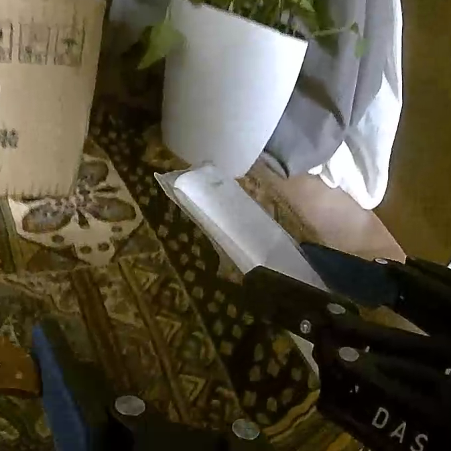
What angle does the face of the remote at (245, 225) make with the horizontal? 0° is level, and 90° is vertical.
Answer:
11°
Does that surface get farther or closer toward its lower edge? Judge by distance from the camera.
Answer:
Closer
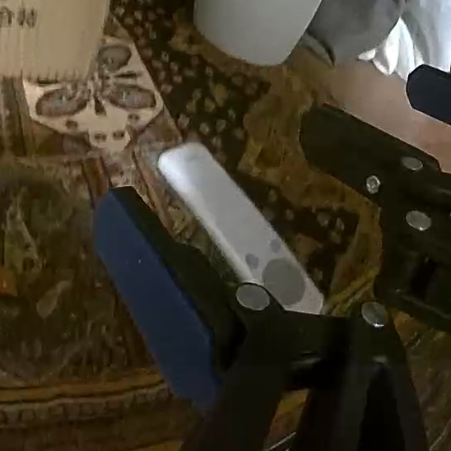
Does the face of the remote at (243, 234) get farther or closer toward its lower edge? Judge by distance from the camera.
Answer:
Closer
